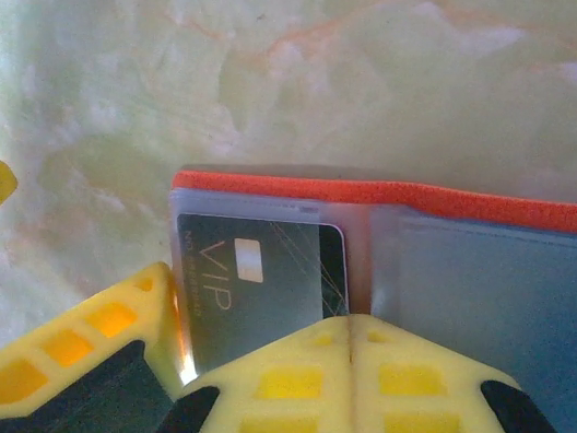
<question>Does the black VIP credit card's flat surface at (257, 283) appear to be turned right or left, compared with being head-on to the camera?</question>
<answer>Left.</answer>
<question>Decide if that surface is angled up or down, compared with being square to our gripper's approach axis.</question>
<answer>Up.</answer>
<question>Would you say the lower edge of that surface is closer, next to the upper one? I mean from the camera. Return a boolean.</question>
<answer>False</answer>
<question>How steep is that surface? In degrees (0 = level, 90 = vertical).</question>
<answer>3 degrees.</answer>
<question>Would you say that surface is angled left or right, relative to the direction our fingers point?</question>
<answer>Left.</answer>
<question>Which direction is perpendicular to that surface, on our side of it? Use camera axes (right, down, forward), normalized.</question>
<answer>[-0.56, 0.25, -0.79]</answer>
